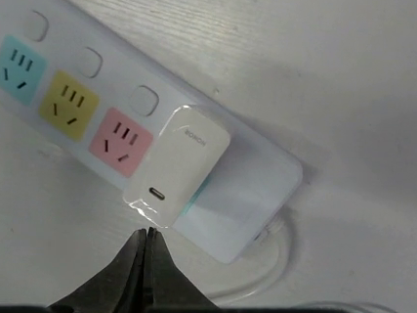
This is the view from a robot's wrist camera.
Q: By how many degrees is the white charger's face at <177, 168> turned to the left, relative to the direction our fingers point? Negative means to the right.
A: 19
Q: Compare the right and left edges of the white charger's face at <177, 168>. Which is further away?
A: Left
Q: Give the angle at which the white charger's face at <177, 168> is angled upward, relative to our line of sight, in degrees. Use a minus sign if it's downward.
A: -11
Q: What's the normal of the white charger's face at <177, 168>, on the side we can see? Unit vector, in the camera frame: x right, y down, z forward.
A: [-0.17, 0.15, -0.97]
